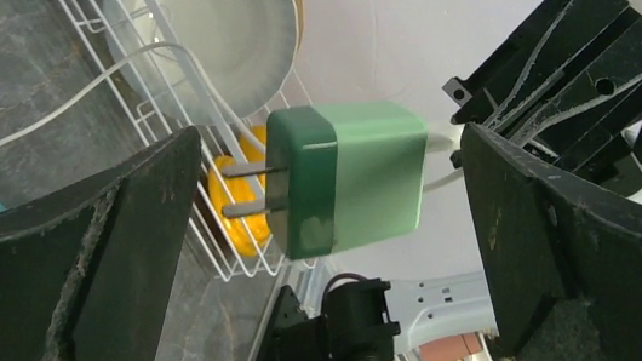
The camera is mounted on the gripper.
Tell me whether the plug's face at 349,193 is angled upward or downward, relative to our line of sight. down
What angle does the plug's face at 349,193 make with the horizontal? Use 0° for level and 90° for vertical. 68 degrees
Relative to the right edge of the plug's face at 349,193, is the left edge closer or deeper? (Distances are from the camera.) closer
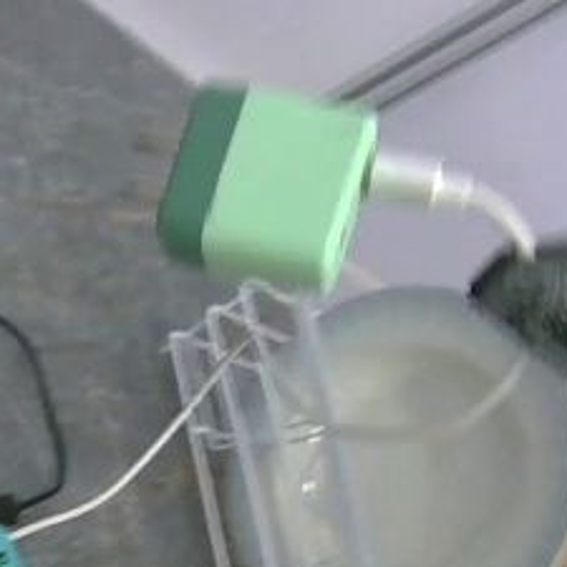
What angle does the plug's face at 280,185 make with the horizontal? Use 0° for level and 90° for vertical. 64 degrees
